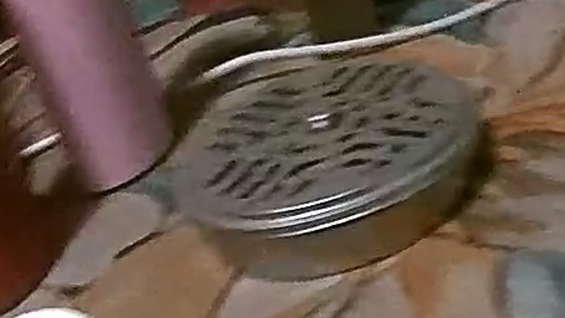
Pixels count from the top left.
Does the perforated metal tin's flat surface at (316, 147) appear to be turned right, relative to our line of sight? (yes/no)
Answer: No
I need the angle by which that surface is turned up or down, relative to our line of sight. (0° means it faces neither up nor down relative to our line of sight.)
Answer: 58 deg up
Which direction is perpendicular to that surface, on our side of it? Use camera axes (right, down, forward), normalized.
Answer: [-0.27, -0.81, -0.52]
